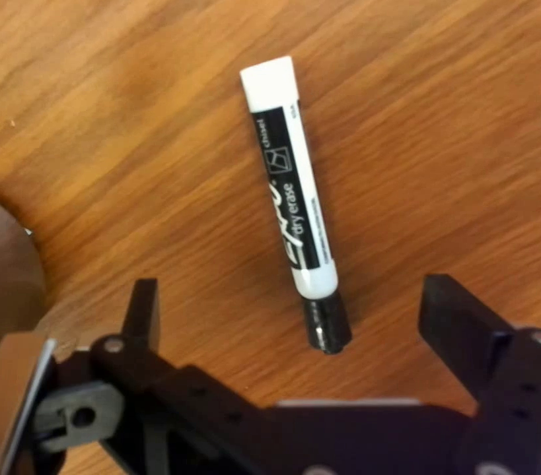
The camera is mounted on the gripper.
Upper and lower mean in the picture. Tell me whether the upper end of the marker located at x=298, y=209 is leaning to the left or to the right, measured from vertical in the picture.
Left.
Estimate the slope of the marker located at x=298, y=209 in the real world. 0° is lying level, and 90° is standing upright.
1°.
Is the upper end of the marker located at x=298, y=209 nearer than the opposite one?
Yes.
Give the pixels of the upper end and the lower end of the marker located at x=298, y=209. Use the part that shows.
x=264, y=62 and x=332, y=354
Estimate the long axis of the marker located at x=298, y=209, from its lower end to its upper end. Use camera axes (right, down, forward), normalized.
(-0.23, -0.91, -0.35)
